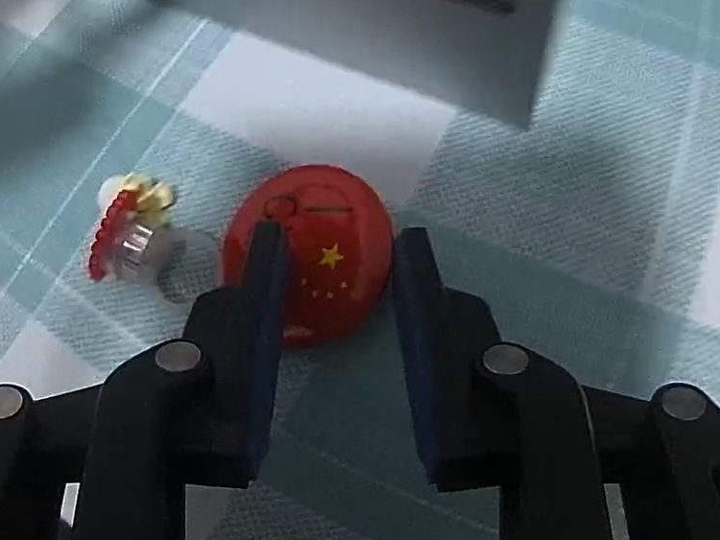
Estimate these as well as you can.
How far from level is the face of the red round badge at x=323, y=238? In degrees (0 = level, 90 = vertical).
1°.
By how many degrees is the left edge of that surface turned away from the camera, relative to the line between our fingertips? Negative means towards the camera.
6
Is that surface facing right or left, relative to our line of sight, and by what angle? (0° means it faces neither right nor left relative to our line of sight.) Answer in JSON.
{"direction": "left", "degrees": 8}
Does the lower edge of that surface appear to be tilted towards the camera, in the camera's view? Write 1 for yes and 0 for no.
1
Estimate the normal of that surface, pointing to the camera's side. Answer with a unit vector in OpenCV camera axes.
x=-0.08, y=-0.30, z=-0.95
